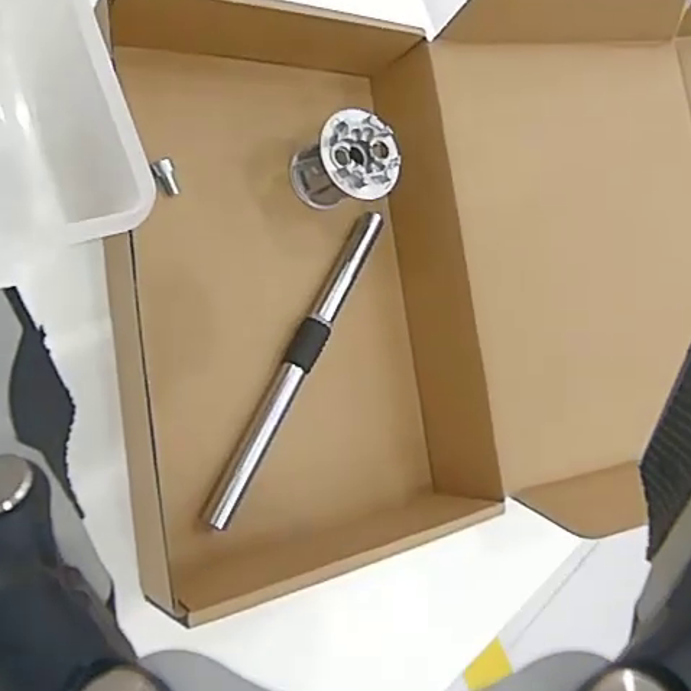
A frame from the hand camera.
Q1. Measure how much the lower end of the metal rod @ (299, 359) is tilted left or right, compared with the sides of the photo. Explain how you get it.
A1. Ends: lower (210, 527); upper (378, 211)
Result: 28° left

